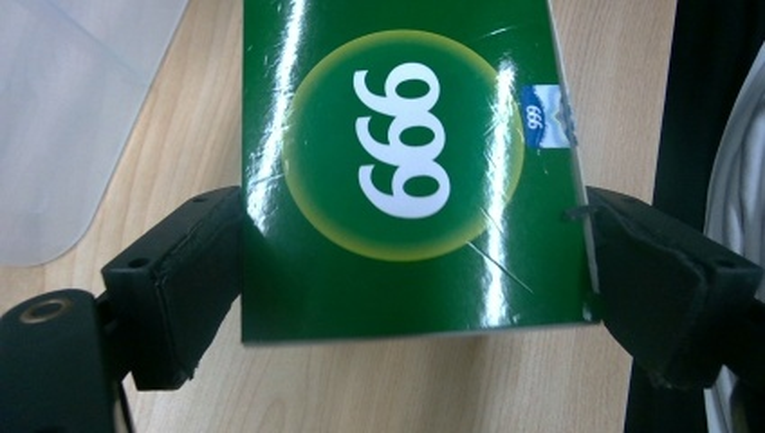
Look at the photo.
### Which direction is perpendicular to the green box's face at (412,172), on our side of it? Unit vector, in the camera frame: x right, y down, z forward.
[-0.02, -0.15, -0.99]

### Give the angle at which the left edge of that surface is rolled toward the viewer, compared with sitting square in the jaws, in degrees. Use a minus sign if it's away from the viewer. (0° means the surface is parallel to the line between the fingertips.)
-1

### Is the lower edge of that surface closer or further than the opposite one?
closer

